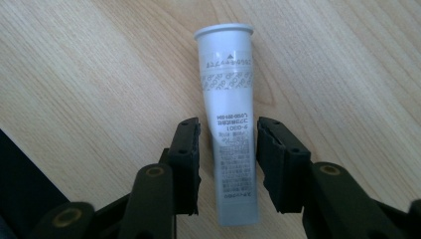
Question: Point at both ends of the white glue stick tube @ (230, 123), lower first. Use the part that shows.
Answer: (238, 225) and (222, 24)

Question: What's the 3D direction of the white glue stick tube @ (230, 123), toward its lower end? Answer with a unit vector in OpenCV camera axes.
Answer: x=0.10, y=0.98, z=0.18

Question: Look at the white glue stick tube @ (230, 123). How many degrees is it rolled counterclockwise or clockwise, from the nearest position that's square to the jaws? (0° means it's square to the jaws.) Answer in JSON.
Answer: {"direction": "counterclockwise", "degrees": 6}

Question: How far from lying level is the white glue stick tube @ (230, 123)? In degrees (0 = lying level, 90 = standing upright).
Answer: 4 degrees

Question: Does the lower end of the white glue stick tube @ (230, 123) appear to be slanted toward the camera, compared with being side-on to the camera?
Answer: No

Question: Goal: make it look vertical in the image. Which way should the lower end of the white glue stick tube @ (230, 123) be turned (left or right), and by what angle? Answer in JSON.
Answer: {"turn": "left", "degrees": 5}

